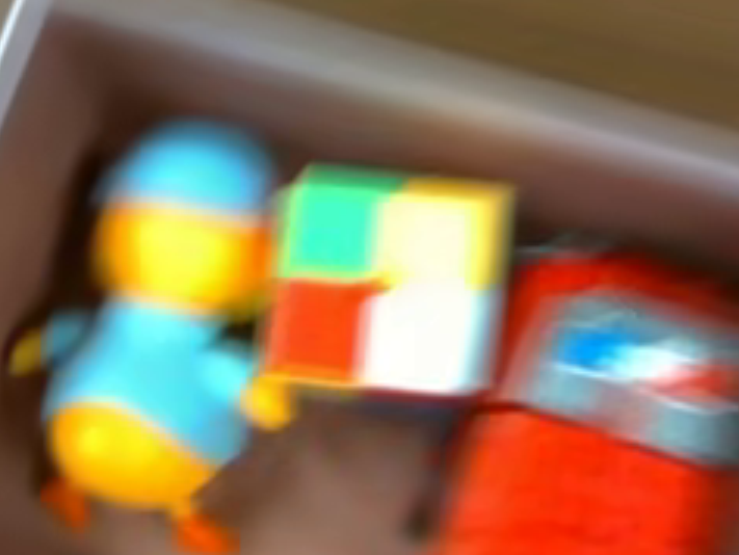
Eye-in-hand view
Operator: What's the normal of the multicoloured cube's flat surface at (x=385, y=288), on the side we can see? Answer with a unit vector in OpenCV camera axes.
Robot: (0.01, -0.22, -0.98)
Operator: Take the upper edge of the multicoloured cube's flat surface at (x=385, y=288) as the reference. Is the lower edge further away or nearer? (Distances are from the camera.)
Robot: Nearer
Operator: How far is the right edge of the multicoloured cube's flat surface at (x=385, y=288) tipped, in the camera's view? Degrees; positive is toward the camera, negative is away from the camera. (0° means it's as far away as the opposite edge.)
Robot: -2
